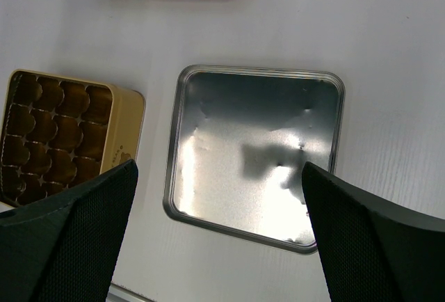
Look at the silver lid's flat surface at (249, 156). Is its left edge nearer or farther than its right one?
farther
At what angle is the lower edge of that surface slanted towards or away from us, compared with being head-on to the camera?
3 degrees away from us
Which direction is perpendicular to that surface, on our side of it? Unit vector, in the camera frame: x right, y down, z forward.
[-0.34, 0.04, -0.94]
